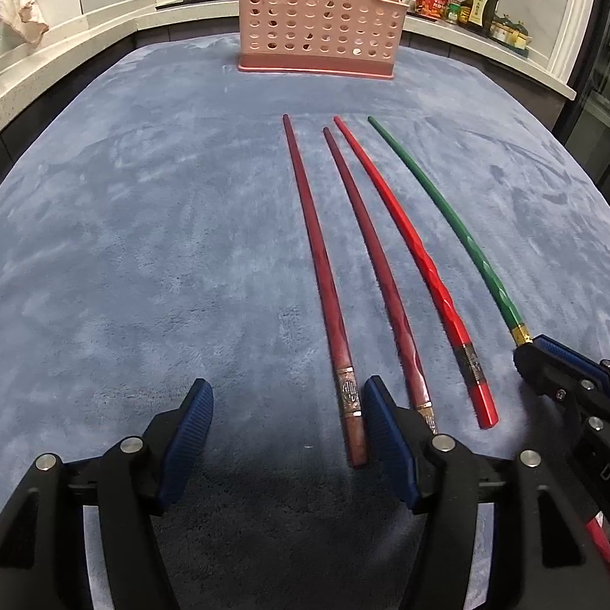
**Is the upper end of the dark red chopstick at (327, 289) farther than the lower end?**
yes

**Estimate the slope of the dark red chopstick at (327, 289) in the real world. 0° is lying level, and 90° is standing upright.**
0°

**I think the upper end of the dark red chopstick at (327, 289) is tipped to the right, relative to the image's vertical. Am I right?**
no

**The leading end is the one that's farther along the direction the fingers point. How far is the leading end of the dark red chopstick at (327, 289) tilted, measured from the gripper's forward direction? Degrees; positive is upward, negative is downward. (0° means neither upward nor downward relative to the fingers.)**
45

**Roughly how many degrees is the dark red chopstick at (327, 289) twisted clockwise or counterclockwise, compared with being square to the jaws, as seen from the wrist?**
CCW by 10°

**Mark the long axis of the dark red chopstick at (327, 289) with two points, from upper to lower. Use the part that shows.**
(284, 115) and (360, 466)

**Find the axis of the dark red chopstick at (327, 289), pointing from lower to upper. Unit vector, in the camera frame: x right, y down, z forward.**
x=-0.15, y=-0.87, z=0.46

